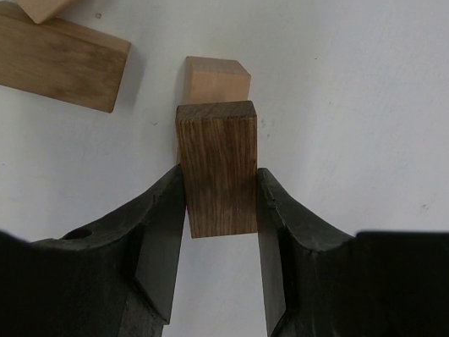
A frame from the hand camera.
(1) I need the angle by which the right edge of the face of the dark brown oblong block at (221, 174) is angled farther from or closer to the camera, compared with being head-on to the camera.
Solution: farther by 3°
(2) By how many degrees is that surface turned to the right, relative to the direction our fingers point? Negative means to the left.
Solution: 5
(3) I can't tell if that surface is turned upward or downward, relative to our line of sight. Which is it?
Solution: down
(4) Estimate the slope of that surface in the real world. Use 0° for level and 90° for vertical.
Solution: 8°
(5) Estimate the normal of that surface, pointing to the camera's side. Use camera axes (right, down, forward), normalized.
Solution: [0.05, 0.55, -0.83]
